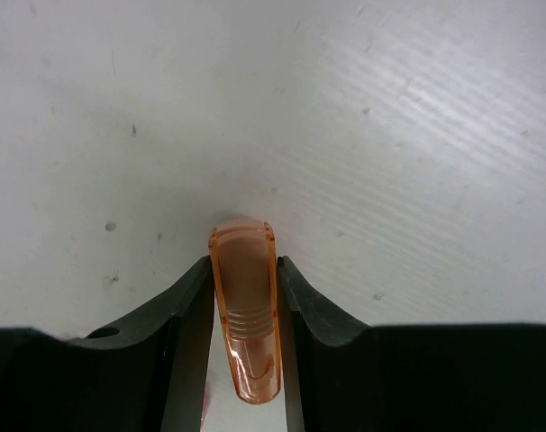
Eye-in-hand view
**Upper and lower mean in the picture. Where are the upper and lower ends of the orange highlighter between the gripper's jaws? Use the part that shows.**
[239, 219] and [260, 403]

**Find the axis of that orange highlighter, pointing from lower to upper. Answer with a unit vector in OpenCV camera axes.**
x=-0.08, y=-0.96, z=-0.26

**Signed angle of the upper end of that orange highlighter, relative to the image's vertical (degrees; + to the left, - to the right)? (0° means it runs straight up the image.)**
6

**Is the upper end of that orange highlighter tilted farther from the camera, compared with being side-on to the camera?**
no

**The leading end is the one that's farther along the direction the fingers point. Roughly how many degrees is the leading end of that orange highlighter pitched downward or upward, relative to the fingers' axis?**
55 degrees up

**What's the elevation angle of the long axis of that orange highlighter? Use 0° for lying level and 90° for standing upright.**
3 degrees

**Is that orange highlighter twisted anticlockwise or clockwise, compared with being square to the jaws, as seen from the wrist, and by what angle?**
5 degrees anticlockwise

